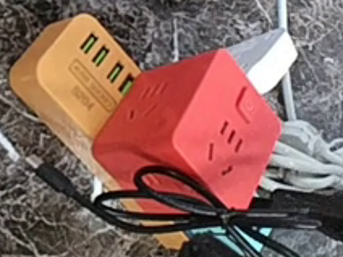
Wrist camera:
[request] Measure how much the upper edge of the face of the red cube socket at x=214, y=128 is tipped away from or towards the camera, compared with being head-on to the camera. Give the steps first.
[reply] Normal (right, down, forward): (0.67, -0.07, -0.74)
Result: away by 6°
